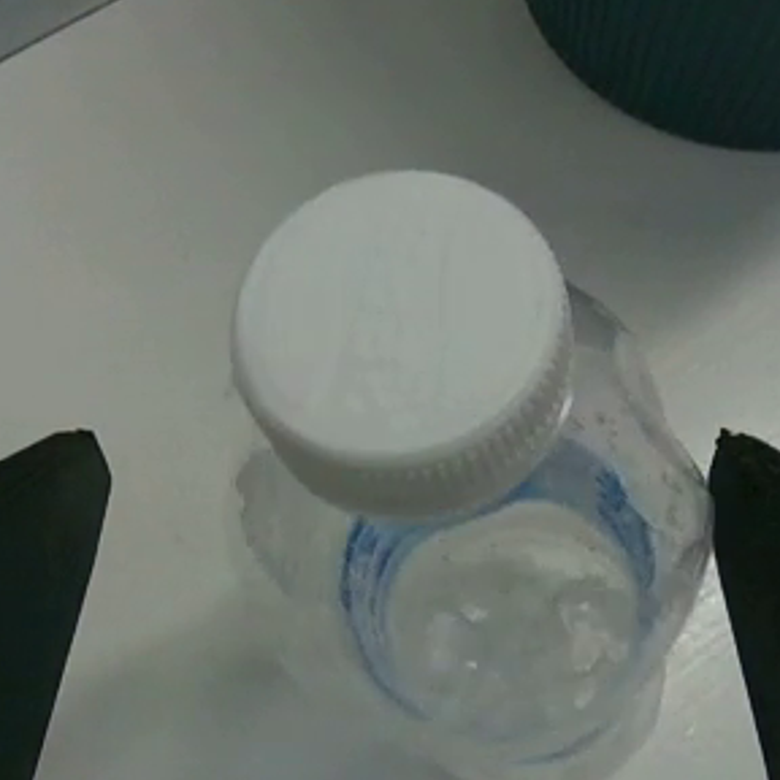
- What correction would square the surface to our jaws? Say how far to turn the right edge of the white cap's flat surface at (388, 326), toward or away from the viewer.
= turn it 6° away from the viewer
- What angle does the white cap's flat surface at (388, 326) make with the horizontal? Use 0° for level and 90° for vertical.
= 7°
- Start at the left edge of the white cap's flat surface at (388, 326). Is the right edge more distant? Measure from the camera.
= no
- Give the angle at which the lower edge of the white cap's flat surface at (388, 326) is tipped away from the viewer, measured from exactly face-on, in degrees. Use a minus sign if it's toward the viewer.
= -23
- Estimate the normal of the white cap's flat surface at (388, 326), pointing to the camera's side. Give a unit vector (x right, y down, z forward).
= x=-0.16, y=-0.33, z=-0.93
